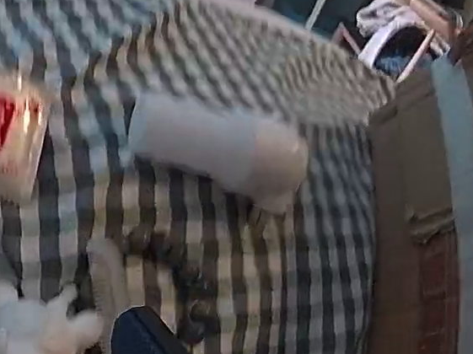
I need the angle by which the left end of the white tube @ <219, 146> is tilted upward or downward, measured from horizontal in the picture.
up by 20°
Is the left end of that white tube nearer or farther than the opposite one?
nearer
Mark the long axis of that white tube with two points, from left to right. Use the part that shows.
<131, 116> and <303, 179>
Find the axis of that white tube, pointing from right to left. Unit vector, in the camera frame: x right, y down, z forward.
(-0.90, -0.30, -0.32)
